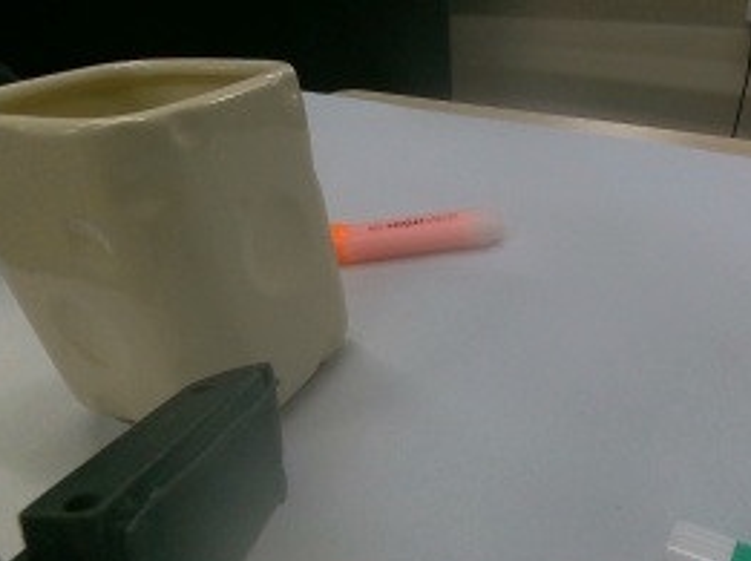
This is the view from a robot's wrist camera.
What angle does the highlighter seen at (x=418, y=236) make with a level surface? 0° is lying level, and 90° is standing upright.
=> 0 deg
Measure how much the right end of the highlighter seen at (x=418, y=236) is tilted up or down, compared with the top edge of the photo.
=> 7 deg up
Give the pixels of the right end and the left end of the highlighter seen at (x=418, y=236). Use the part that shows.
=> (x=501, y=226) and (x=333, y=247)
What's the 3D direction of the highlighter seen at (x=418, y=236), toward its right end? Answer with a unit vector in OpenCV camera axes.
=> [0.99, -0.14, -0.08]
